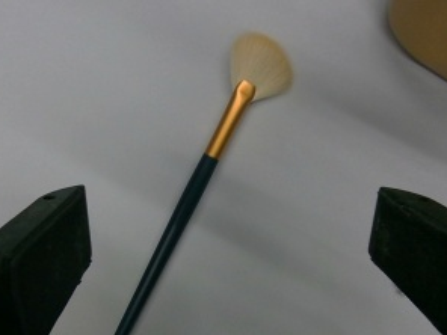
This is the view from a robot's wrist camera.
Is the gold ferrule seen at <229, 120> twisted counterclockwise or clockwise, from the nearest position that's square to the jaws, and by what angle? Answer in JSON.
{"direction": "clockwise", "degrees": 28}
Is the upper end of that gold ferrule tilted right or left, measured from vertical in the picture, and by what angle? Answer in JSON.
{"direction": "right", "degrees": 27}
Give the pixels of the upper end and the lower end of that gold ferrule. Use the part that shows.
<249, 82> and <211, 157>
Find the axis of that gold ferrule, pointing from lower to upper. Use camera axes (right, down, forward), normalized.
[0.46, -0.89, 0.03]
